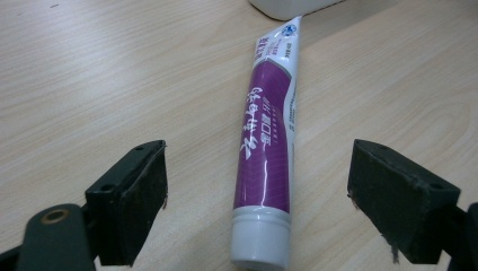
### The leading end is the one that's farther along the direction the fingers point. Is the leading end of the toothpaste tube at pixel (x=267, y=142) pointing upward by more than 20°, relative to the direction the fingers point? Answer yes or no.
yes

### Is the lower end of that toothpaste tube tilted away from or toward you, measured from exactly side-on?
toward

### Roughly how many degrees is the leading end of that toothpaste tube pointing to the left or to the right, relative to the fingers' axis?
10° right

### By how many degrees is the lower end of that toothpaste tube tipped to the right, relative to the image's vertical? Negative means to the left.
-5

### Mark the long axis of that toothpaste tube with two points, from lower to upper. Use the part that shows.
(x=255, y=269) and (x=278, y=16)

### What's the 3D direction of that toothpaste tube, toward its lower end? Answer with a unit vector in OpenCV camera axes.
[-0.14, 0.80, -0.58]

